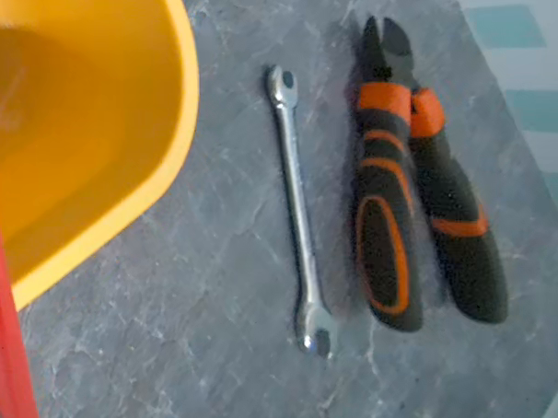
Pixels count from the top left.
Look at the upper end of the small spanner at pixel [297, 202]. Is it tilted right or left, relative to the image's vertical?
left

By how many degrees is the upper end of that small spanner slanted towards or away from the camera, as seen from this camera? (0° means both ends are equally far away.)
6 deg towards

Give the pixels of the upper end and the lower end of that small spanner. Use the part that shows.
[277, 64] and [319, 356]

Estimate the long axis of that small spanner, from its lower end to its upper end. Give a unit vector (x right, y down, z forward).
x=-0.01, y=-0.99, z=-0.10

